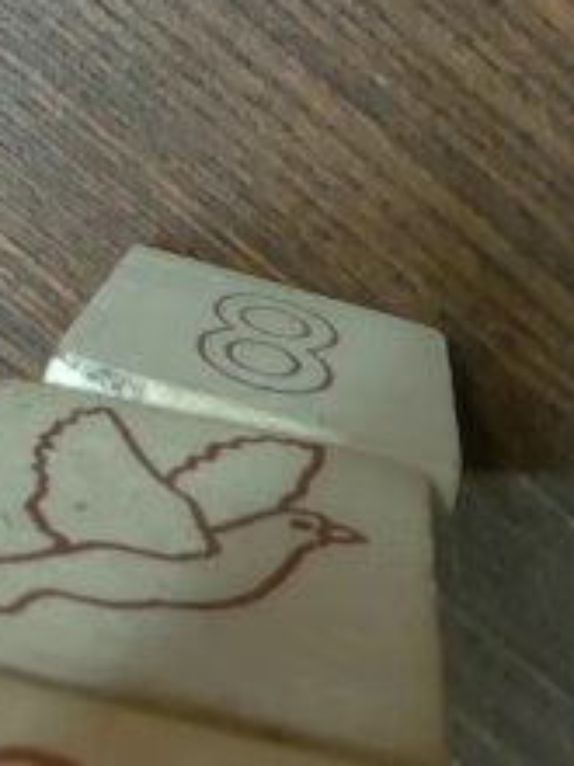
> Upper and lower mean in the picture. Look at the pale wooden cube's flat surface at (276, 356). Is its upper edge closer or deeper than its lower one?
Deeper
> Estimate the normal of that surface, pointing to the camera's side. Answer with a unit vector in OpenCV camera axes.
x=0.26, y=-0.88, z=-0.41
